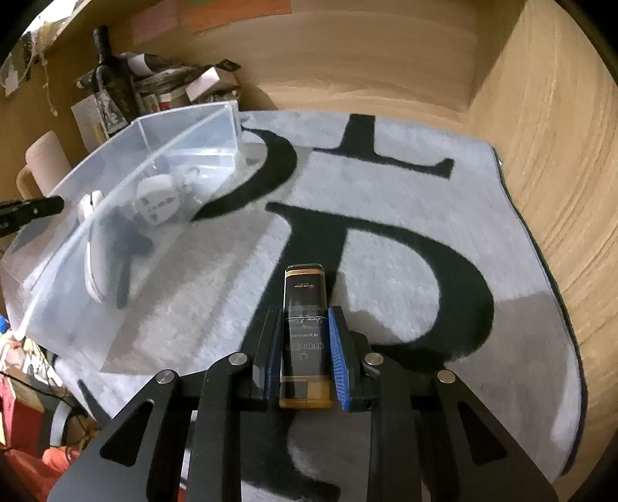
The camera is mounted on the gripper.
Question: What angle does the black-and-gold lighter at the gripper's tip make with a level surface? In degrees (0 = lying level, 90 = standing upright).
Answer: 0°

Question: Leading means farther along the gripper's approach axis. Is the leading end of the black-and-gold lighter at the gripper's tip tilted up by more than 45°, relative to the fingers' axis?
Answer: nope

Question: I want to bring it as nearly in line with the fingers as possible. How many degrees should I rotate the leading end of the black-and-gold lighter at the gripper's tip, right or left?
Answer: turn it 1° left

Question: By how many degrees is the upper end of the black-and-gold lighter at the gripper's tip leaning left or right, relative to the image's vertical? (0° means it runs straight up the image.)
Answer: 0°

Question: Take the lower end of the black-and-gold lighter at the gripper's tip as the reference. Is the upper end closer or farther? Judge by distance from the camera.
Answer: farther

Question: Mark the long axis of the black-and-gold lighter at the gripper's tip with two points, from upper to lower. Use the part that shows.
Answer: (306, 263) and (305, 408)

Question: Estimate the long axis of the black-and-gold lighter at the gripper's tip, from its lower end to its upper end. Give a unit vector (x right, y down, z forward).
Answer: (0.00, -0.76, 0.65)

